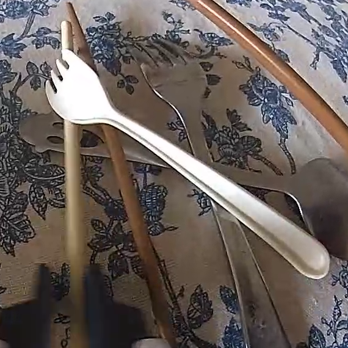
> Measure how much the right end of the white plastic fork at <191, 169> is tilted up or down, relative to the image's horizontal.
down by 35 deg
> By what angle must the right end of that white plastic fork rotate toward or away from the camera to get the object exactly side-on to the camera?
turn it away from the camera by 2 deg
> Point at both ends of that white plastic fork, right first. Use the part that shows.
<328, 271> and <46, 75>
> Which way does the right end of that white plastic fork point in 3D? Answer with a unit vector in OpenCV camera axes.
[0.82, 0.56, -0.06]
